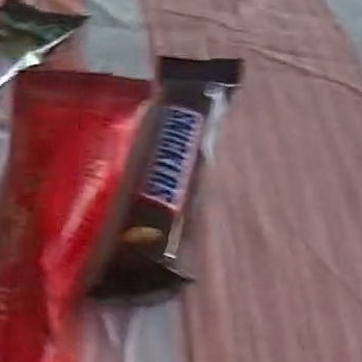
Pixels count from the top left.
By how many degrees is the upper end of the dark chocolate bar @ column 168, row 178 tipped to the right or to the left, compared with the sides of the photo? 16 degrees to the right
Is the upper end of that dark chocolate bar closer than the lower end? nope
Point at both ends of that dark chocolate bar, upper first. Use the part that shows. column 203, row 49 and column 131, row 307
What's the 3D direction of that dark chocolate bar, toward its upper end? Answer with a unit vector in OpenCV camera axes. (0.19, -0.70, 0.69)
